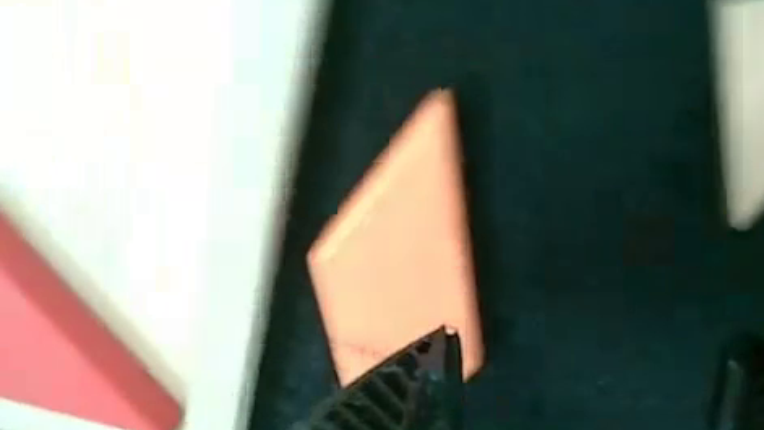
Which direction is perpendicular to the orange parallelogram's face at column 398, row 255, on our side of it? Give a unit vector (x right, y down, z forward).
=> (-0.20, 0.43, -0.88)
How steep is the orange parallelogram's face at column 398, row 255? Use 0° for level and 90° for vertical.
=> 1°
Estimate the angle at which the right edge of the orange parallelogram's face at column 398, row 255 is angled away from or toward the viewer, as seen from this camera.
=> 12° toward the viewer
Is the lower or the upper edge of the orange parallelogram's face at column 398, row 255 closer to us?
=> the upper edge
